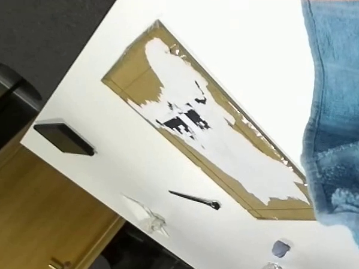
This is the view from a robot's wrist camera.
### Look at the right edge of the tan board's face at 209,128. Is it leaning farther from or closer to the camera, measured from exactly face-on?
closer

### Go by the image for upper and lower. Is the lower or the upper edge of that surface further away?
lower

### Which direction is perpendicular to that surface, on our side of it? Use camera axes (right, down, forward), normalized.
[-0.60, 0.71, -0.36]

